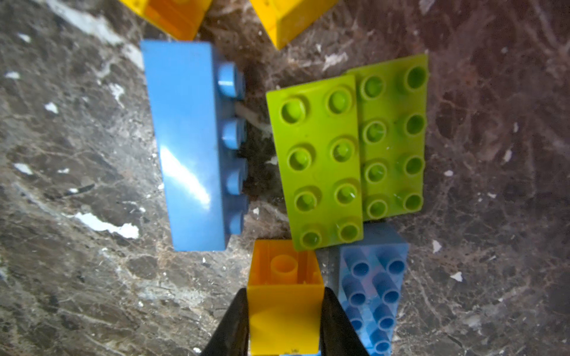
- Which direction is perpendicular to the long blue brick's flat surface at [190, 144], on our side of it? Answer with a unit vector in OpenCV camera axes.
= [0.05, 0.30, -0.95]
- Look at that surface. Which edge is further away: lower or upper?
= the lower edge
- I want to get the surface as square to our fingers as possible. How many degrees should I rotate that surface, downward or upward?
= turn it downward by 7 degrees
